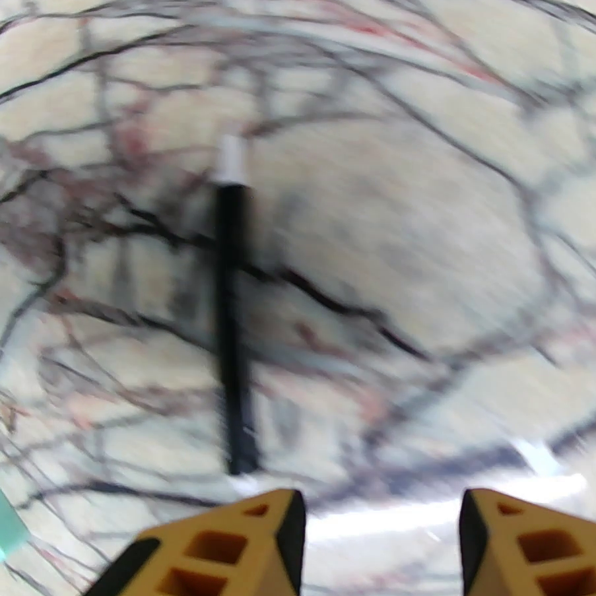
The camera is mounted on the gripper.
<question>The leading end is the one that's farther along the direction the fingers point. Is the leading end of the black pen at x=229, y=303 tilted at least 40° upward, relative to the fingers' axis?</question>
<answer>Yes</answer>
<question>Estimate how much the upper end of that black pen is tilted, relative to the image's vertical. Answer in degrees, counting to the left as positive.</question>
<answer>2</answer>
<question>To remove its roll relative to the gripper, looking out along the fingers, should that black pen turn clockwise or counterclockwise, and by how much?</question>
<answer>Turn it CW by 2°</answer>
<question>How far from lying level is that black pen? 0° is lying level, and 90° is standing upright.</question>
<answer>2°</answer>
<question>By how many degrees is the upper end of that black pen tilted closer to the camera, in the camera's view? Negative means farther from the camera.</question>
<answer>-1</answer>
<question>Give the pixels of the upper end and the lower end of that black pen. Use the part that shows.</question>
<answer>x=233, y=132 and x=243, y=474</answer>
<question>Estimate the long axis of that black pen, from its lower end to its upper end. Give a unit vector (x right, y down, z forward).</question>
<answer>[-0.03, -1.00, 0.02]</answer>
